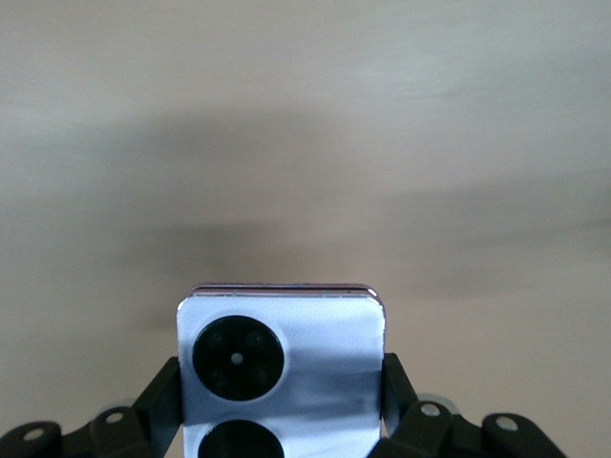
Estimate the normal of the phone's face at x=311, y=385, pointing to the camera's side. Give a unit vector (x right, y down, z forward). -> (0.03, 0.09, -1.00)
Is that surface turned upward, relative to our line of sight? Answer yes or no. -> no
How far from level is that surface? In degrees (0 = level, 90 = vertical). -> 14 deg
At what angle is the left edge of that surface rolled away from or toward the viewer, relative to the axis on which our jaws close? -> 2 deg toward the viewer
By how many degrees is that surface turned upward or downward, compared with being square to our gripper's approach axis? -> 1 deg upward
